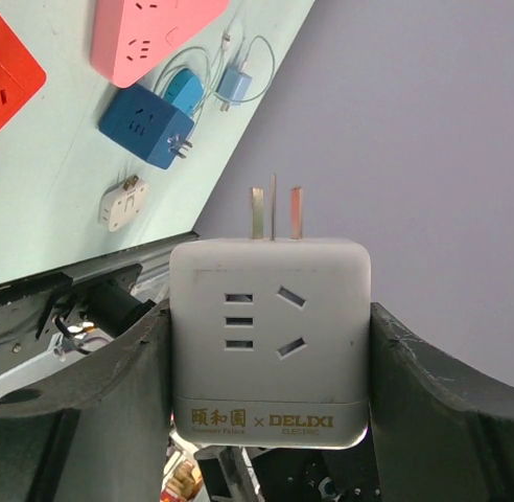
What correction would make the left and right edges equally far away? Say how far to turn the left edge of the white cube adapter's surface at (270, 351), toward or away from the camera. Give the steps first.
Normal (right, down, forward): [-0.07, 0.03, -1.00]
Result: turn it toward the camera by 3 deg
